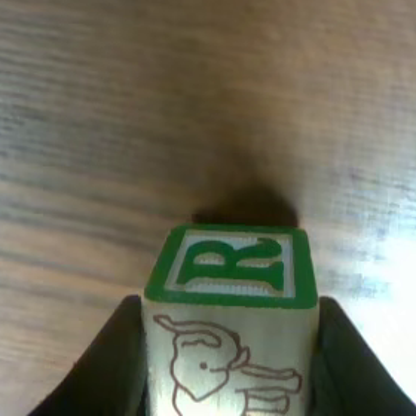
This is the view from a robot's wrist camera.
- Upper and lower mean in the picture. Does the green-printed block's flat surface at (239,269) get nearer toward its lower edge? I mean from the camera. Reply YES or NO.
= YES
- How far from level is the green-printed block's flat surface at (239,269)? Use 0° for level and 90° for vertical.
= 86 deg.
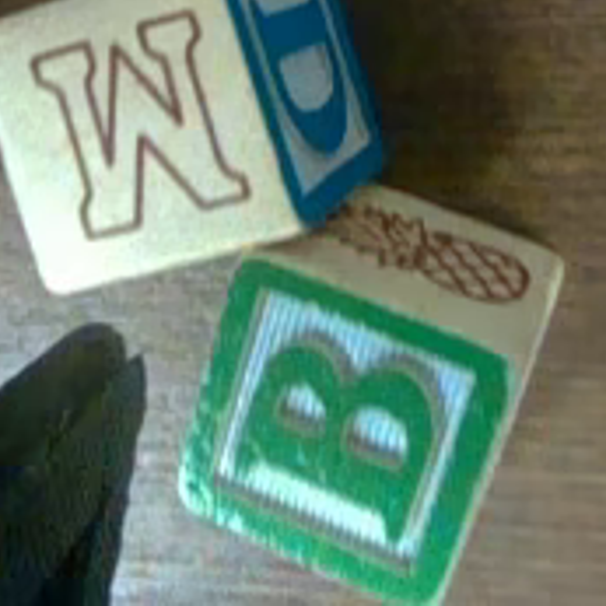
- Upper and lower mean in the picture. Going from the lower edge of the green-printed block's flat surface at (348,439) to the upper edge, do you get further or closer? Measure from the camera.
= Closer.
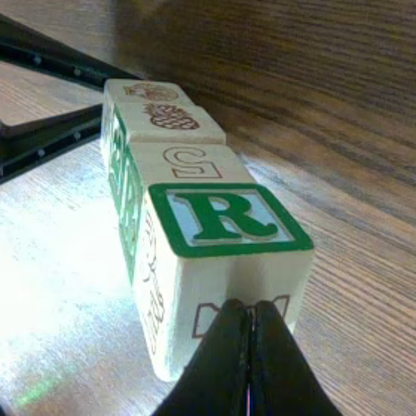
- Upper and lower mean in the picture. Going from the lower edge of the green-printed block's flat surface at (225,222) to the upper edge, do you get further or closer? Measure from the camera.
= Further.
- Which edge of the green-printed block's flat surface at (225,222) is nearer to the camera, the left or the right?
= The left edge.
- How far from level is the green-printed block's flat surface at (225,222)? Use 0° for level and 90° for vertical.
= 87 deg.
